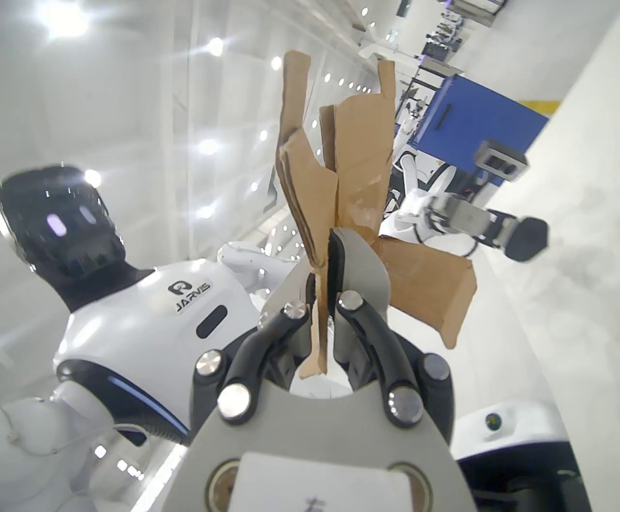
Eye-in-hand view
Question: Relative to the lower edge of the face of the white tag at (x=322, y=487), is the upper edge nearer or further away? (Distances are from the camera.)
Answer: Further away.

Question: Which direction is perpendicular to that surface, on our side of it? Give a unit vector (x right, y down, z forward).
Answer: [-0.01, -0.85, -0.53]

